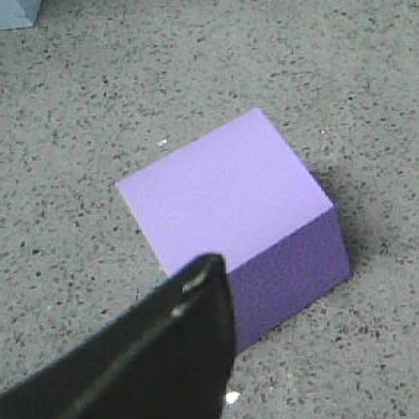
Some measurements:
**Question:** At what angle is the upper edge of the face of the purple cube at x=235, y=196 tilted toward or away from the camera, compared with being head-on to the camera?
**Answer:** away by 31 deg

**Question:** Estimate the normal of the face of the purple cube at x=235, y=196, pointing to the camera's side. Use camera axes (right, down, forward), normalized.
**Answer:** (-0.26, -0.49, -0.83)

